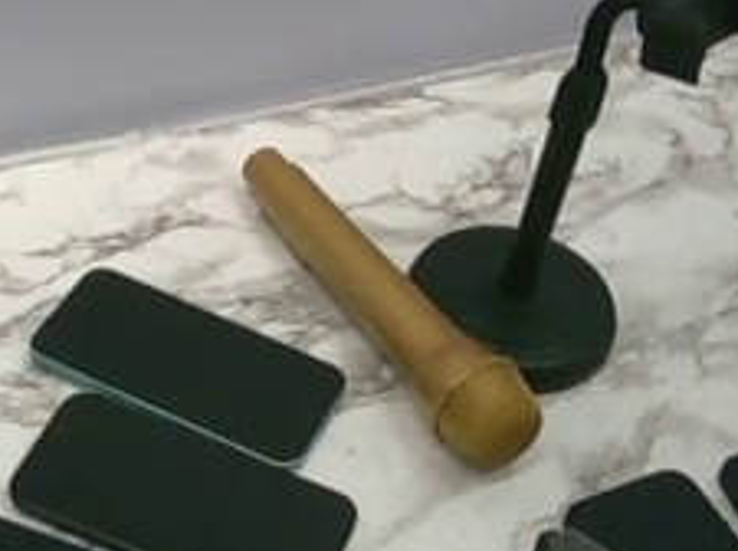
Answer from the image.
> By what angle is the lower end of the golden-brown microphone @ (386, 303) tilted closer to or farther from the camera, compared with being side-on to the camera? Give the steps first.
Ends: lower (522, 452); upper (250, 156)
Axis, upper to lower (right, down, forward): x=0.53, y=0.57, z=-0.63
Result: 39° closer
